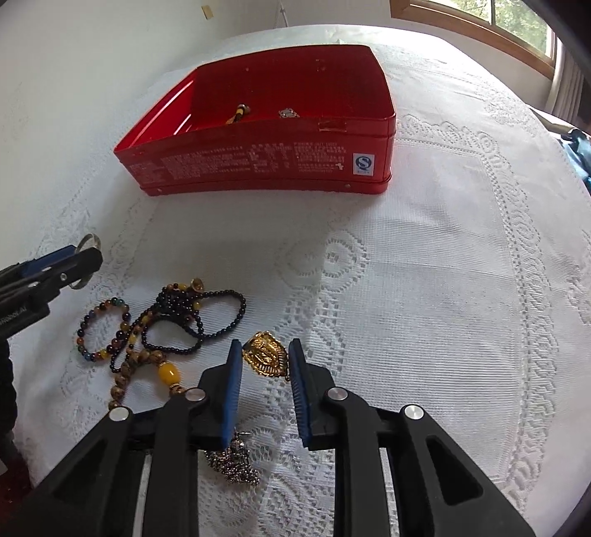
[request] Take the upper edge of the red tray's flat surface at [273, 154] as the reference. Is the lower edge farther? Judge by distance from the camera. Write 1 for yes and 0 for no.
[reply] 1
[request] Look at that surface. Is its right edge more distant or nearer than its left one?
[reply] Nearer
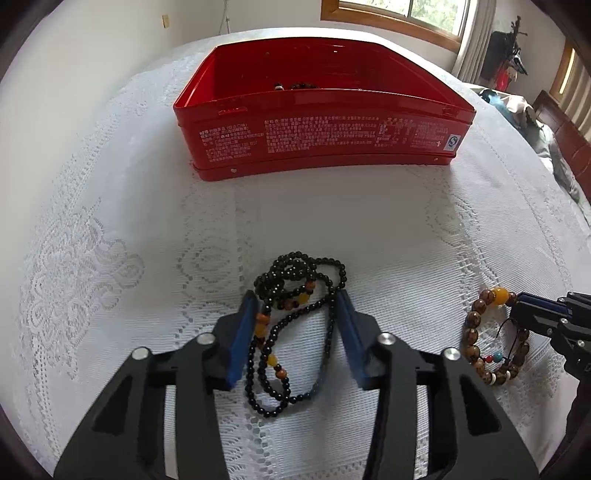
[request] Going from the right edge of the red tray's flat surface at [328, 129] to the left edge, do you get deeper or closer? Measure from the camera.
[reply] Closer
